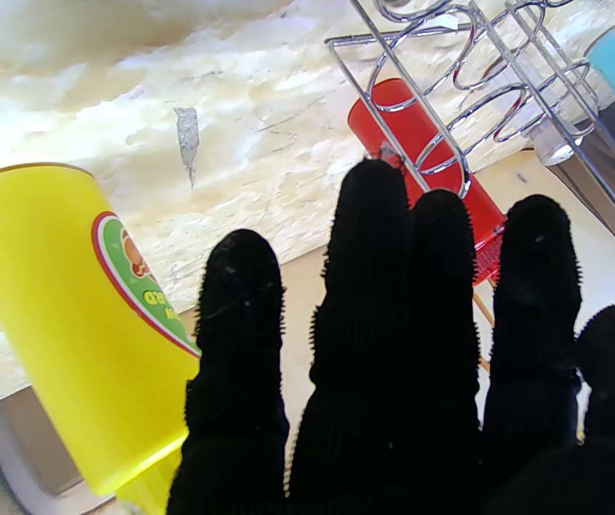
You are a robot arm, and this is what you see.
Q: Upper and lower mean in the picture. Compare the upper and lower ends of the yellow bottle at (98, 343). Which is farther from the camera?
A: the upper end
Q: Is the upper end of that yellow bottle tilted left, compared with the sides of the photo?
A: yep
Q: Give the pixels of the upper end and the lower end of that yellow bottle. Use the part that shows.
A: (37, 163) and (160, 514)
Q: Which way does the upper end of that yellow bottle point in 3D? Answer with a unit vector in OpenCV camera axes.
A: (-0.40, -0.86, 0.32)
